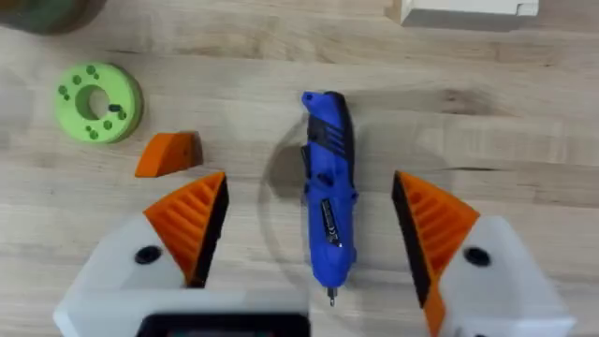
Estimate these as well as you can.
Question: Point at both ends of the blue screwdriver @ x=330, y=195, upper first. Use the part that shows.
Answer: x=327, y=90 and x=334, y=305

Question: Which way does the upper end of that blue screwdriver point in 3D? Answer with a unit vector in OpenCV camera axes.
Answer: x=-0.03, y=-1.00, z=-0.04

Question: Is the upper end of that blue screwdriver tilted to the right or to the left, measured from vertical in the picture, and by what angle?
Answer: 2° to the left

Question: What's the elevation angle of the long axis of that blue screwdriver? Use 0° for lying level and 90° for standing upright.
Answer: 4°

